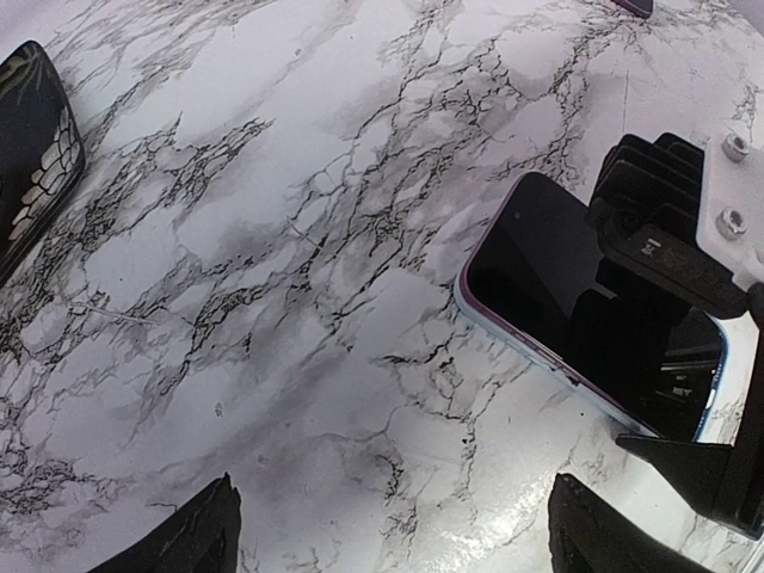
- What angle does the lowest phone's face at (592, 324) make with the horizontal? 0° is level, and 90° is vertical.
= 2 degrees.
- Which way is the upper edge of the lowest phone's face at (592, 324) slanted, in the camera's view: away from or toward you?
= Away.
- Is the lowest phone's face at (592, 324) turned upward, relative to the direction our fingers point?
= Yes.
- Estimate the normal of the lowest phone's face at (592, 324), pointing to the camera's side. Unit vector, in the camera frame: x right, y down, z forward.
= (0.06, -0.24, -0.97)
